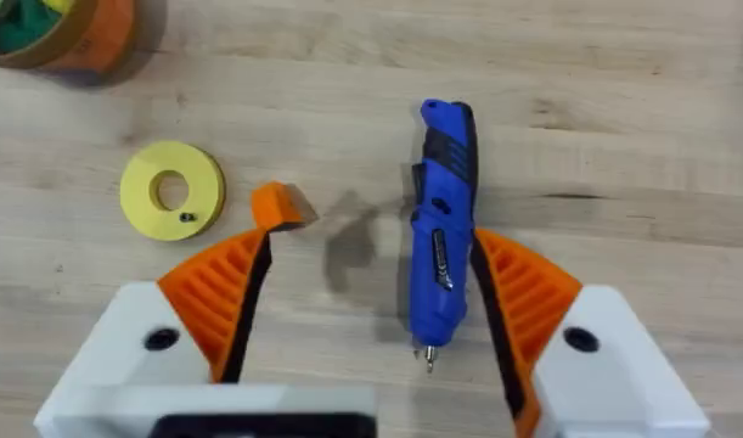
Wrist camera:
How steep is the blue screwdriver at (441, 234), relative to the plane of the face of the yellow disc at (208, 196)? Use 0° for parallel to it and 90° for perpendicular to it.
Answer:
2°
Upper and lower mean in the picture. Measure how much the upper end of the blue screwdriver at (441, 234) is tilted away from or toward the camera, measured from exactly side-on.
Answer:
1° away
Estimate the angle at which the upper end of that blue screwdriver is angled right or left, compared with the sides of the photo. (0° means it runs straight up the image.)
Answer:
6° right
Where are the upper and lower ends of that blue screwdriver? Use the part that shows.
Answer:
(454, 100) and (428, 371)
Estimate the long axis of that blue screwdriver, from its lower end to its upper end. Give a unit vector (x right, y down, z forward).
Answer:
[0.10, -0.99, 0.03]
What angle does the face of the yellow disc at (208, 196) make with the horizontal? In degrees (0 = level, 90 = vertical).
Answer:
1°
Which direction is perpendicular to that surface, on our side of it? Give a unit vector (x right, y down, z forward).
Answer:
[-0.02, 0.01, -1.00]
